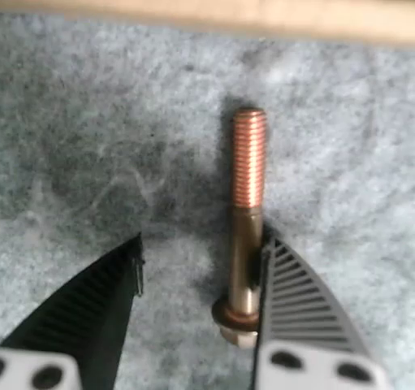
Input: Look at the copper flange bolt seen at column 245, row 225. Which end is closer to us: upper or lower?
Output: The upper end
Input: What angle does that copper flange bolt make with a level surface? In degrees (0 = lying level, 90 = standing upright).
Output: 3°
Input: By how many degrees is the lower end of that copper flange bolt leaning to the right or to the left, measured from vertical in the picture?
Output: 4° to the left
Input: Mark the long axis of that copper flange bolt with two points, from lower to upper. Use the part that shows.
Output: column 238, row 346 and column 253, row 109
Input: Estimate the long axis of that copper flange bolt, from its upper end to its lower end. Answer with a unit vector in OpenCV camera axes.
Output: (-0.02, 0.95, 0.31)
